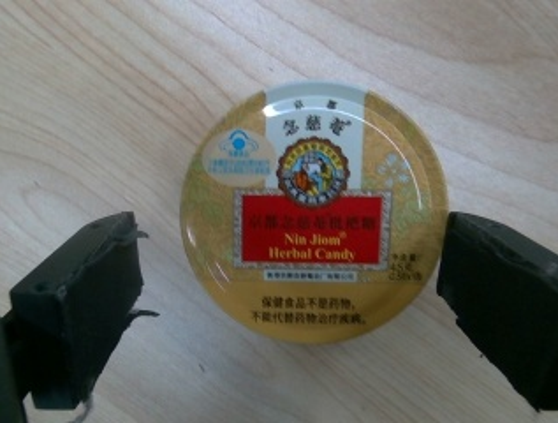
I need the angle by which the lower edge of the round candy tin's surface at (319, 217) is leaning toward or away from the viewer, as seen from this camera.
8 degrees away
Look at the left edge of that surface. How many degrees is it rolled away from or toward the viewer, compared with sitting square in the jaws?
2 degrees away
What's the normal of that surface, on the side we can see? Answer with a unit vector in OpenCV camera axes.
[0.02, 0.12, -0.99]
